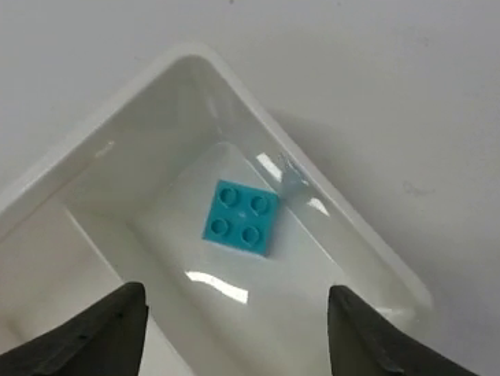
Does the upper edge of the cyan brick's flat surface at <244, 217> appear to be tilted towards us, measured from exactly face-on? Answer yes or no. No.
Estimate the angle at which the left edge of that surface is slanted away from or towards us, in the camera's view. 8° away.
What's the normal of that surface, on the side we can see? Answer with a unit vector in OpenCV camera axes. x=-0.13, y=-0.19, z=-0.97
